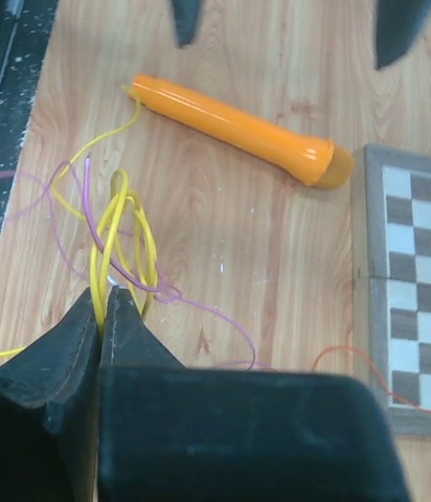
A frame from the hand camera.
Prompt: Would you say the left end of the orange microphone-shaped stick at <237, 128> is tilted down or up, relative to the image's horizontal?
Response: Up.

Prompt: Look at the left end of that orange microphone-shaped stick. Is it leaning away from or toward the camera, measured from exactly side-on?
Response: Toward.

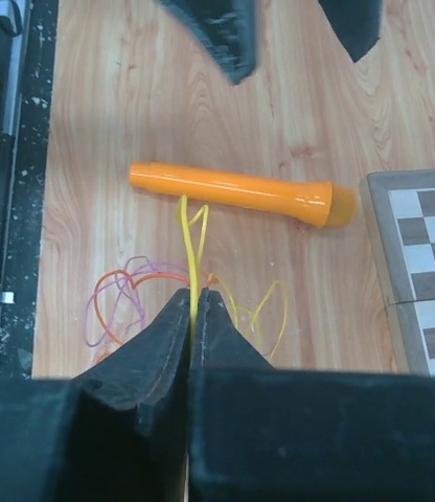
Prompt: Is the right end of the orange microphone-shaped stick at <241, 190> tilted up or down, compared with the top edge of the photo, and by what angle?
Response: 10 deg down.

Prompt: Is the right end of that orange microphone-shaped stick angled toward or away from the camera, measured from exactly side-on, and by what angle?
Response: 2 deg away.

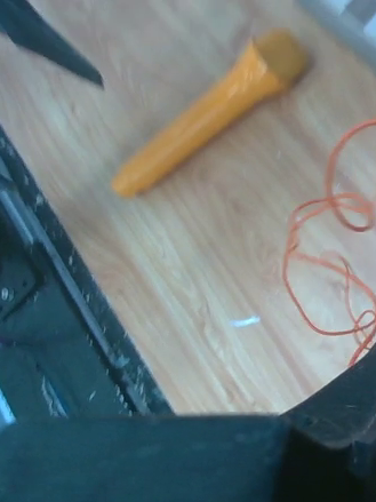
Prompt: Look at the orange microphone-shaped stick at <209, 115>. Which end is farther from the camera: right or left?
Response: Left.

